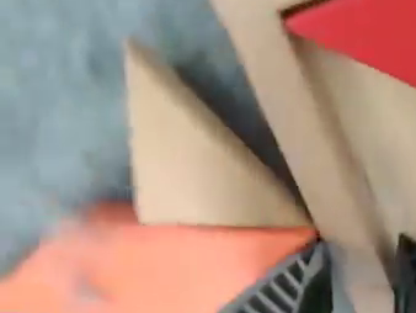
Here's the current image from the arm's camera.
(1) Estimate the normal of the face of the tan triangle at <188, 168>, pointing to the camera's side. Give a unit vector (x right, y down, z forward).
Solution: x=-0.26, y=0.31, z=-0.92
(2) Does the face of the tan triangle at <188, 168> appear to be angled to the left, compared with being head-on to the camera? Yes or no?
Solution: Yes.
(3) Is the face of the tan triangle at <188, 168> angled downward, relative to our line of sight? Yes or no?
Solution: Yes.
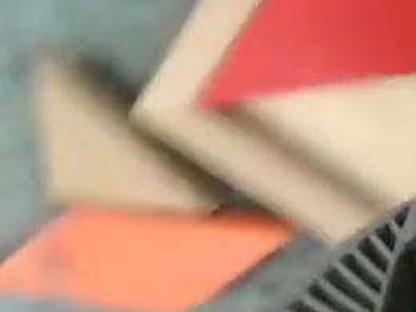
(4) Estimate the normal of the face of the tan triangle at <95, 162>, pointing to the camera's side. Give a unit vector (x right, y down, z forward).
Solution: x=-0.39, y=0.28, z=-0.88
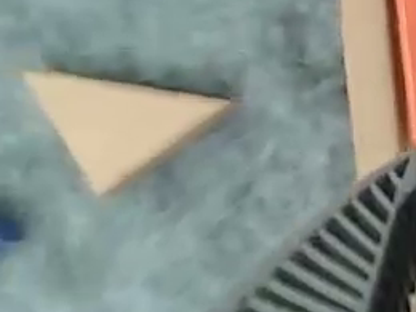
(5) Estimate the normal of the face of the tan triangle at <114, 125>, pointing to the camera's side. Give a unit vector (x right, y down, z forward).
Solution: x=-0.40, y=0.05, z=-0.92
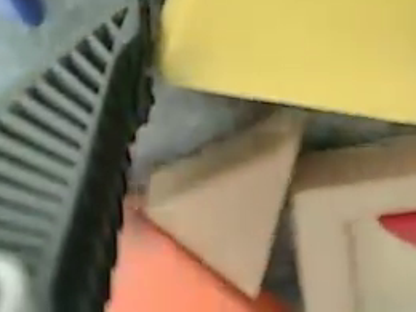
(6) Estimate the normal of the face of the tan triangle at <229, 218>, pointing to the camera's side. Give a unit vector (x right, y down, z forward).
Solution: x=0.00, y=0.70, z=-0.71
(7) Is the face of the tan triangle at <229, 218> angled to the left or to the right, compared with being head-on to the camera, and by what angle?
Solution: Right by 2 deg.
